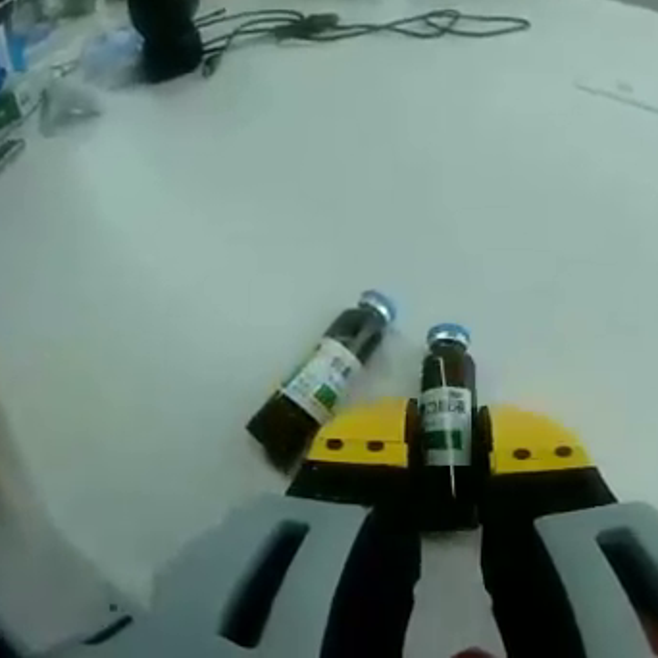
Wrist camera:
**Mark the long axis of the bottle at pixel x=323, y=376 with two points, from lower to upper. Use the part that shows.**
x=263, y=456 and x=385, y=296

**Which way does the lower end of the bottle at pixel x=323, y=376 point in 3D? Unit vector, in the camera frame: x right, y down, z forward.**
[-0.60, 0.73, -0.31]

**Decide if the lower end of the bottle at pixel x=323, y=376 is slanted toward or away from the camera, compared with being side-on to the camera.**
toward

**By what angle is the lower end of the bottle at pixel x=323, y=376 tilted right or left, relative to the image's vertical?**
37 deg left

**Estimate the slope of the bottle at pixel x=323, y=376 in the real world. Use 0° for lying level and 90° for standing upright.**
1 deg

